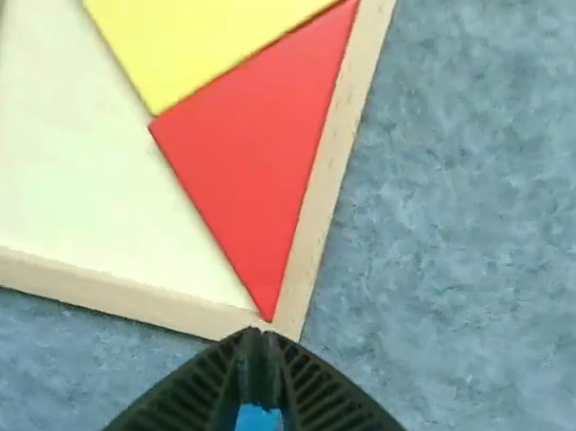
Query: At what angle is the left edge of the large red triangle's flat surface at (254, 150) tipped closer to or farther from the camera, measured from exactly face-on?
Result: Farther from the camera by 7 degrees
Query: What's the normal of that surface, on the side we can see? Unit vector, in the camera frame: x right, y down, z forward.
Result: [-0.06, 0.09, -0.99]
